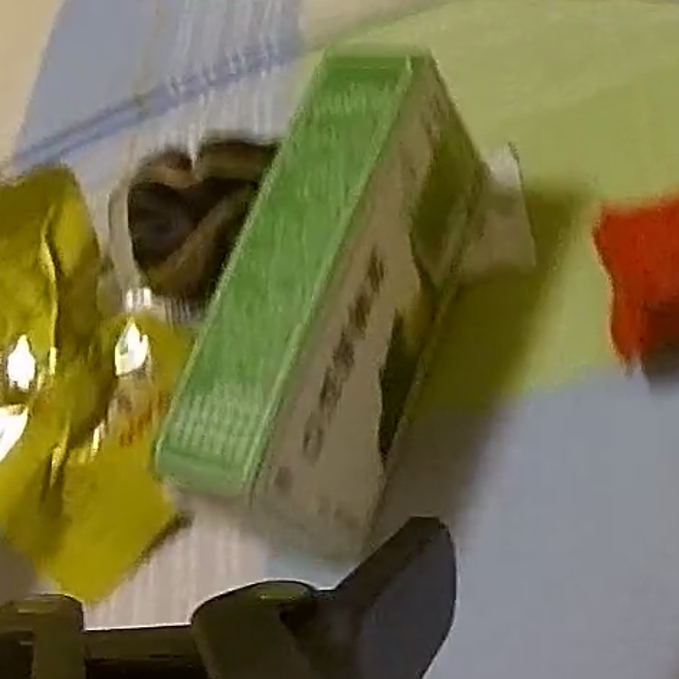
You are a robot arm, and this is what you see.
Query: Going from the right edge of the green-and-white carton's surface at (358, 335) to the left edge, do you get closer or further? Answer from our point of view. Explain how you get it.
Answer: Normal (right, down, forward): (0.84, 0.15, -0.52)
Result: closer
